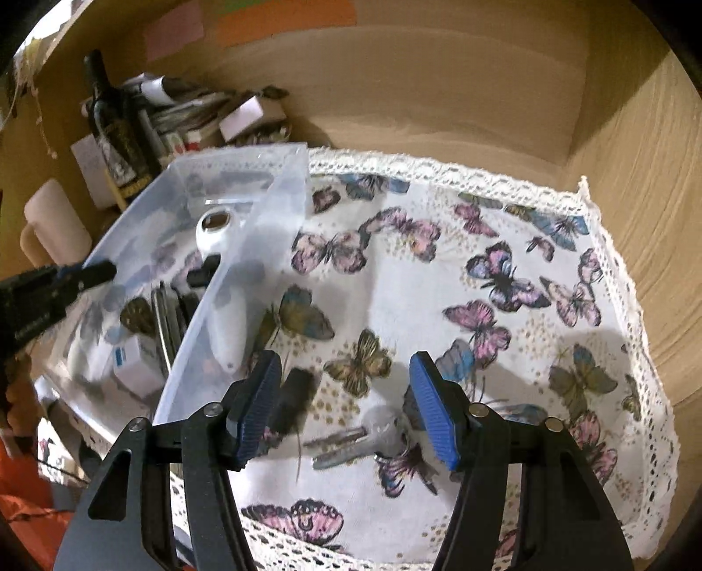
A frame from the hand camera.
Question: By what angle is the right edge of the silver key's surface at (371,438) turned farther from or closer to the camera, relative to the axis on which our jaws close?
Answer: 4 deg closer

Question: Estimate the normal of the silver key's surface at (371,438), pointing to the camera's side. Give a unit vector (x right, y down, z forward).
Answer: [-0.04, -0.64, -0.77]

